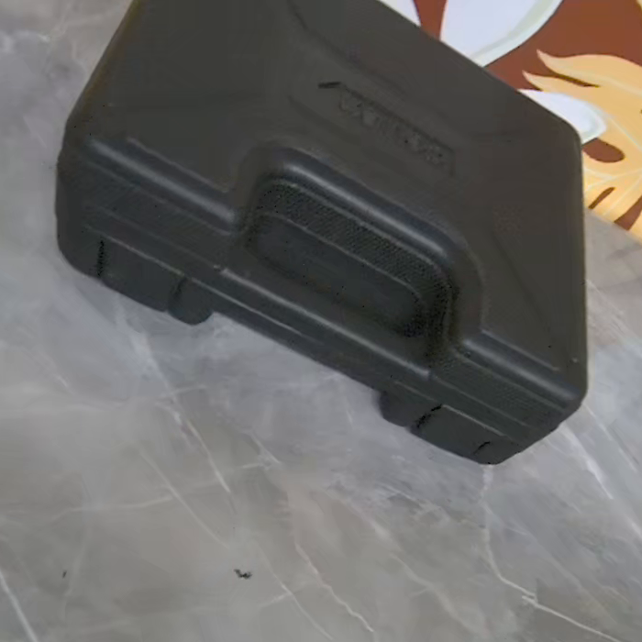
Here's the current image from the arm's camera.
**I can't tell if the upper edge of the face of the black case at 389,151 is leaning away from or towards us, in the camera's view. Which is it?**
Away.

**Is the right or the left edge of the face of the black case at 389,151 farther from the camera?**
Right.

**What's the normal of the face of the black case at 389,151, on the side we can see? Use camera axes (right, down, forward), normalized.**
x=0.43, y=-0.59, z=-0.69

